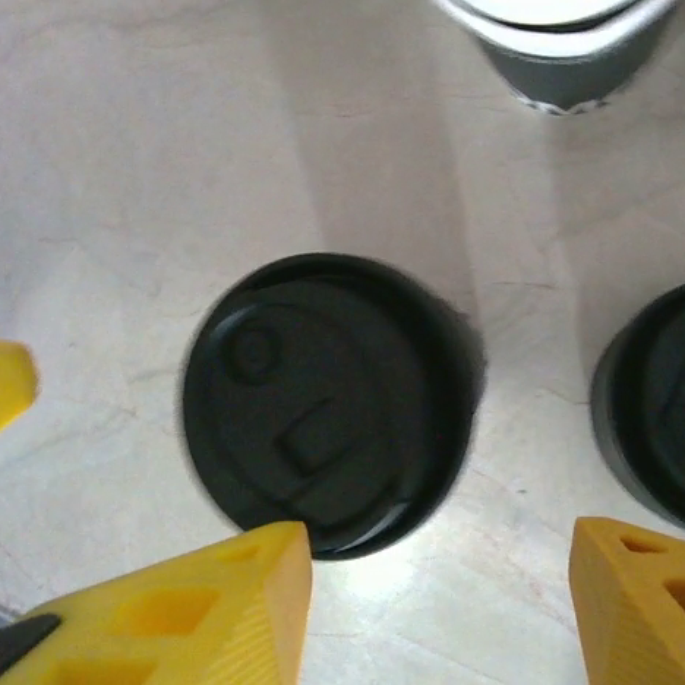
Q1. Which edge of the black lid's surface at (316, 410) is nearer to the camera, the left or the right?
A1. Right.

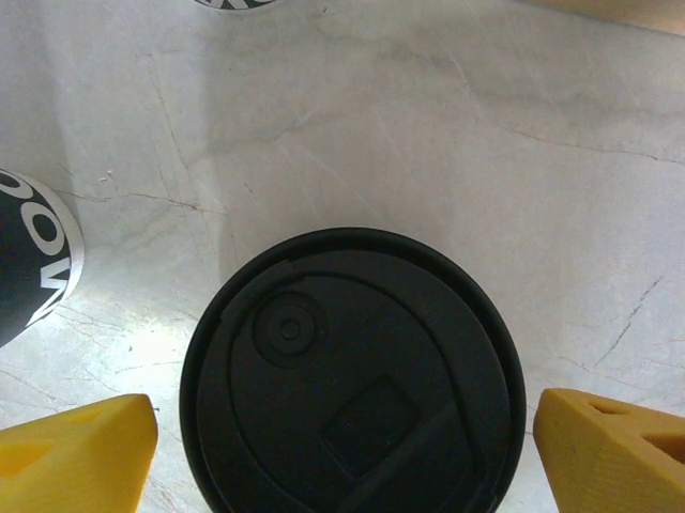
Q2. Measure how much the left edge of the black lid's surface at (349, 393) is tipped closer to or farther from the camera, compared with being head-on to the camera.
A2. Farther by 3°.

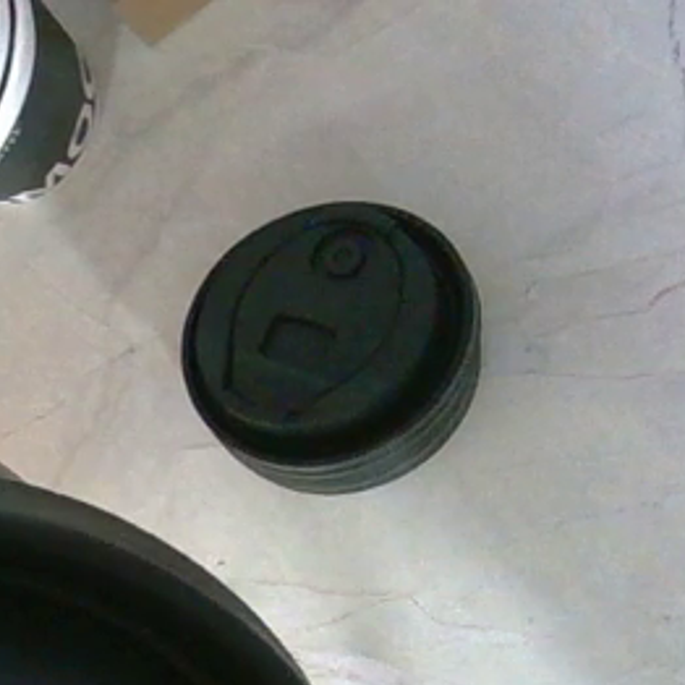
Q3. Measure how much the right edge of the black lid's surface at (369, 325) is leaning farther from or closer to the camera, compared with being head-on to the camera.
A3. Closer by 9°.

